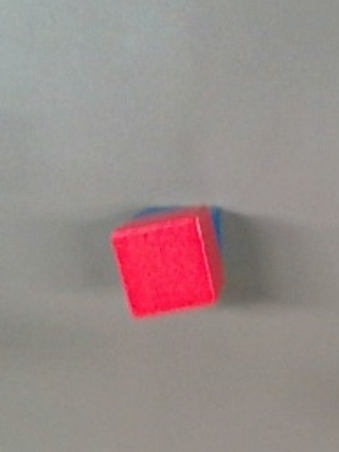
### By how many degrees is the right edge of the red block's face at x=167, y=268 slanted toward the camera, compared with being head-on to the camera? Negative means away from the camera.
10

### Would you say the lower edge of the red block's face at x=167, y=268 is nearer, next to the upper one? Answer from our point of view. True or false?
false

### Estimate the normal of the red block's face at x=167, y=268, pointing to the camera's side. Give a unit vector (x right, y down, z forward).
x=-0.17, y=0.15, z=-0.97

